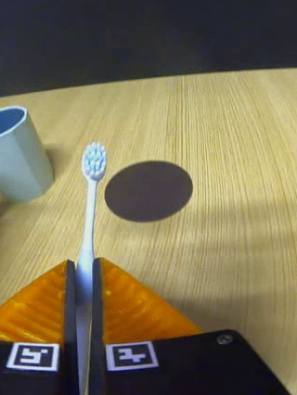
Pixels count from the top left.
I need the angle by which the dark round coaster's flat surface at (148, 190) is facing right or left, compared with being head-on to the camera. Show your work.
Normal (right, down, forward): x=-0.11, y=-0.66, z=-0.74
Result: 9 degrees left
